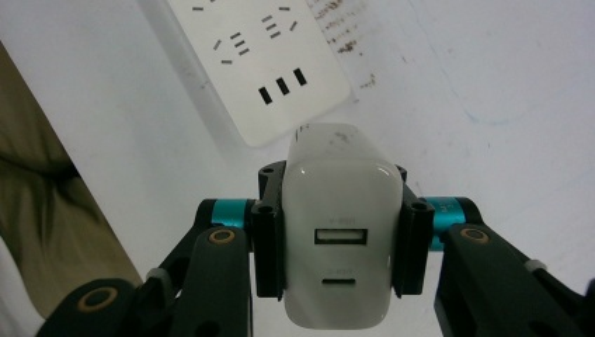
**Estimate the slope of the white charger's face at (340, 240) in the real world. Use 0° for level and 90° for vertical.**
13°.

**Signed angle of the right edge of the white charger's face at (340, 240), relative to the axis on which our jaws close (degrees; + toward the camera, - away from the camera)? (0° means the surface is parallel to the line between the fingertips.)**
0

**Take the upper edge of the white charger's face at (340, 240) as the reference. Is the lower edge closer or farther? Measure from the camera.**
Farther.

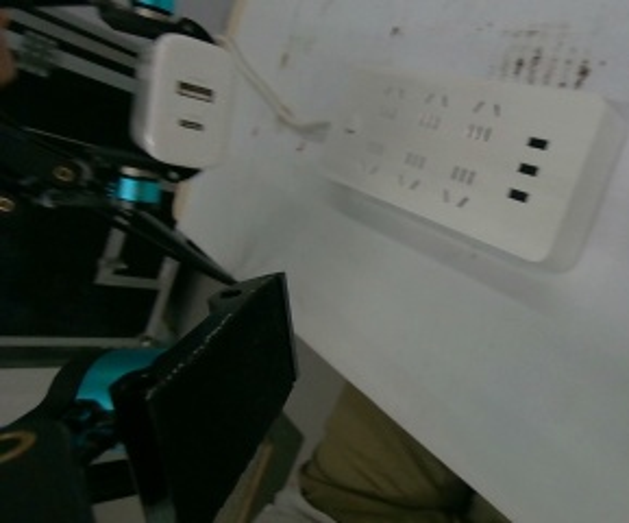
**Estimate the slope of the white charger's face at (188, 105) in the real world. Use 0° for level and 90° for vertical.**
80°.

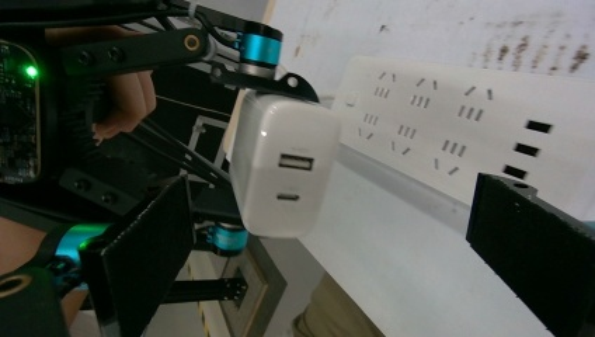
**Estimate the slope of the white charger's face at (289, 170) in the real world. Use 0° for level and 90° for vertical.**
74°.

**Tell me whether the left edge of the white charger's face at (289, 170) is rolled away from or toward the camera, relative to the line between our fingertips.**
Toward.

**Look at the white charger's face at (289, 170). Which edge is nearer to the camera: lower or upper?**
Upper.

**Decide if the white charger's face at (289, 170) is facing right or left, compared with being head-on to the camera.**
Right.

